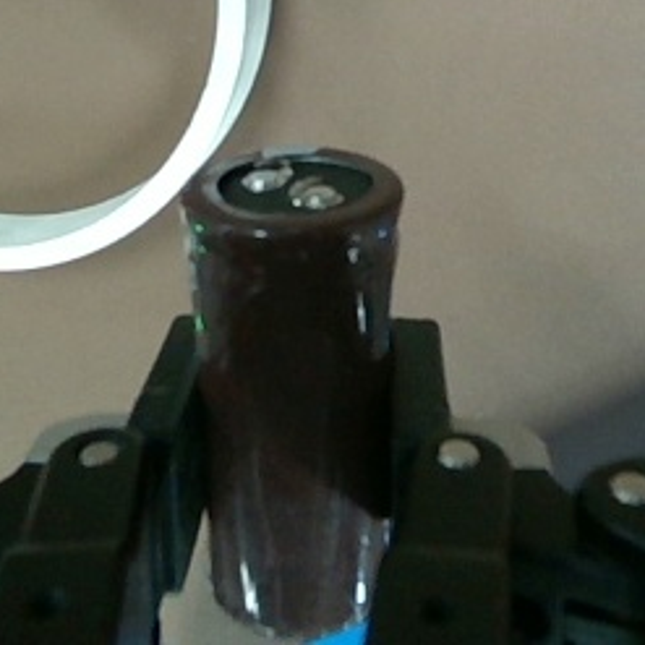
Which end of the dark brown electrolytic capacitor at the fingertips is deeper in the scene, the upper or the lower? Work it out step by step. Ends: upper [285, 150]; lower [300, 638]
Axis, lower to upper (right, down, forward): (-0.03, -0.90, -0.43)
Result: The lower end
